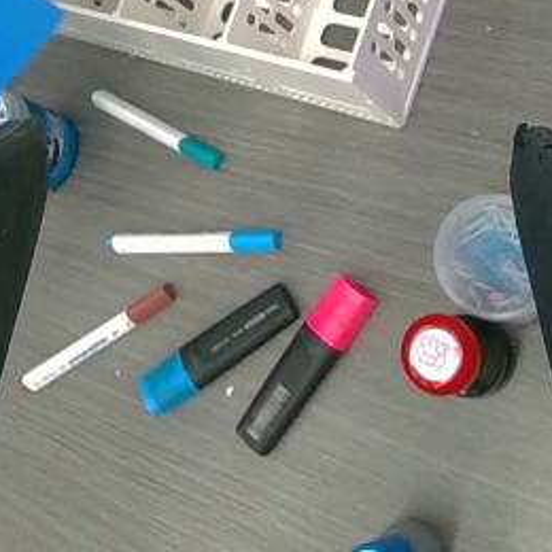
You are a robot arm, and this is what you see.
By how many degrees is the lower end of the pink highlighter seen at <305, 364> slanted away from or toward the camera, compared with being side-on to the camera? 18 deg away
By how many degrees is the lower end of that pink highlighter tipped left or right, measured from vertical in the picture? 36 deg left
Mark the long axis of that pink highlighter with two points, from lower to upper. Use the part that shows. <247, 445> and <360, 287>
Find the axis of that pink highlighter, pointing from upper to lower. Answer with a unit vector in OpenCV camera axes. (-0.57, 0.78, 0.24)
